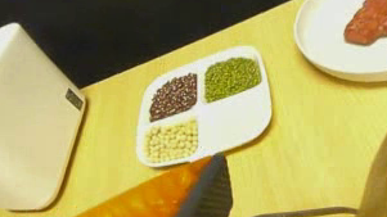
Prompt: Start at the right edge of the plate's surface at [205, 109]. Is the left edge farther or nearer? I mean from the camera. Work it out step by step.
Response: Normal (right, down, forward): (-0.50, -0.60, -0.63)
Result: farther

